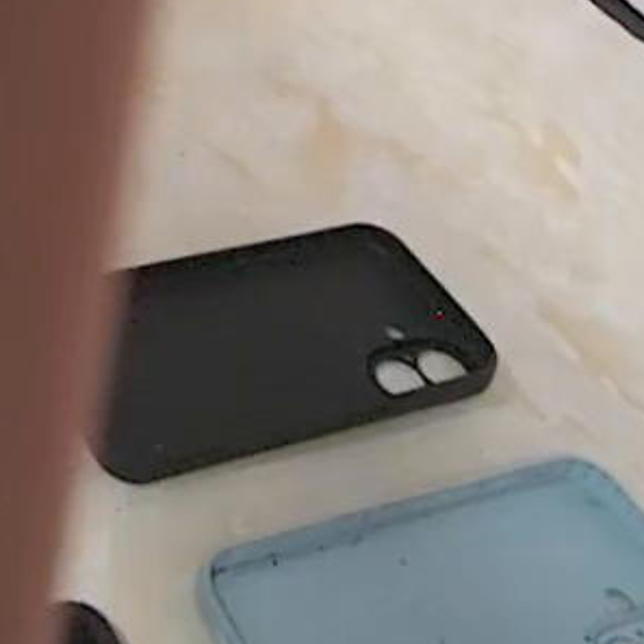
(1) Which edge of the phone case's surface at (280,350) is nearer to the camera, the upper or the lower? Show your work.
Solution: Normal (right, down, forward): (0.29, -0.67, -0.68)
Result: The lower edge
